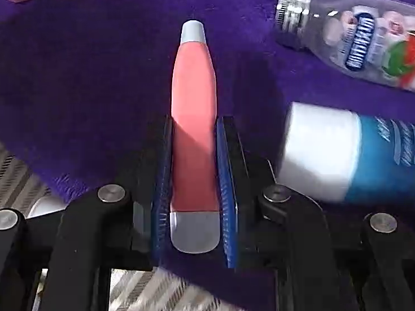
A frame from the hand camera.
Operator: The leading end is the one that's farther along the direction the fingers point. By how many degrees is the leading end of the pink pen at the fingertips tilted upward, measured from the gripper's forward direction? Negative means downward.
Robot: 45
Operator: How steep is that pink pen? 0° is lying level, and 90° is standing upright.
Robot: 1°.
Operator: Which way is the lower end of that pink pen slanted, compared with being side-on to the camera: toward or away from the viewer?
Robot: Toward the viewer.
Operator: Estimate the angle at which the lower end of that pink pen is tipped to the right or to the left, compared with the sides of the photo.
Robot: 1° to the right.
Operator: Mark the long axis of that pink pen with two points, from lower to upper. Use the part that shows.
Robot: (197, 253) and (192, 20)
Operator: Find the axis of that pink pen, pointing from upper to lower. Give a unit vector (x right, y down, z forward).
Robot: [0.03, 0.98, -0.18]
